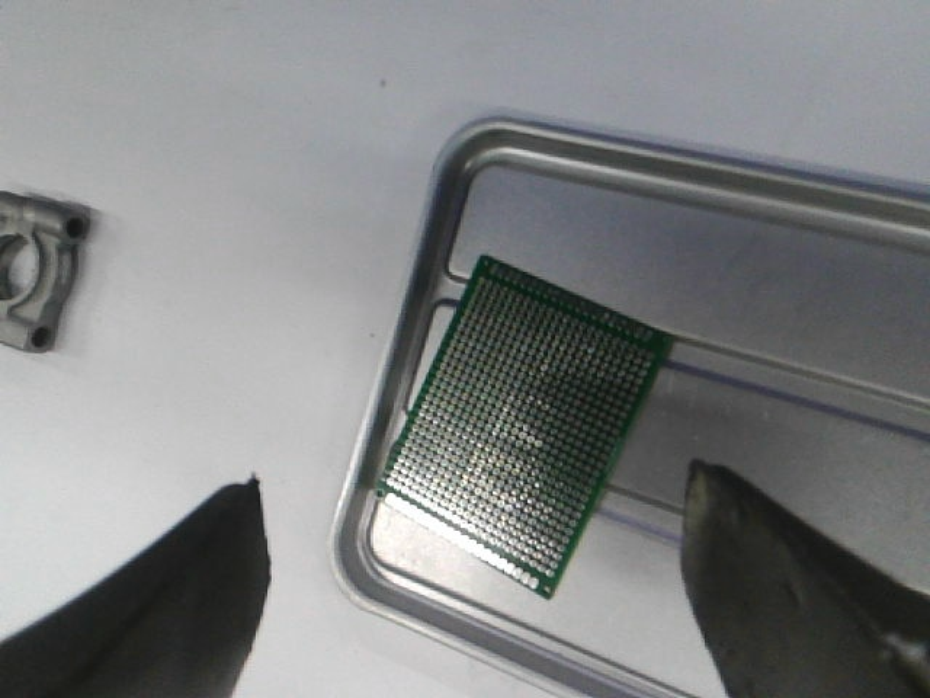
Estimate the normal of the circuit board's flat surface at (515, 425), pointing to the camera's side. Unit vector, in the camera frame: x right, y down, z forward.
x=-0.31, y=-0.06, z=-0.95
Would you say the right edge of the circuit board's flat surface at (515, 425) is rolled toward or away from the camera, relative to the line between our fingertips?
toward
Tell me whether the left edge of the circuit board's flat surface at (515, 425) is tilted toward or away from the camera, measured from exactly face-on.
away
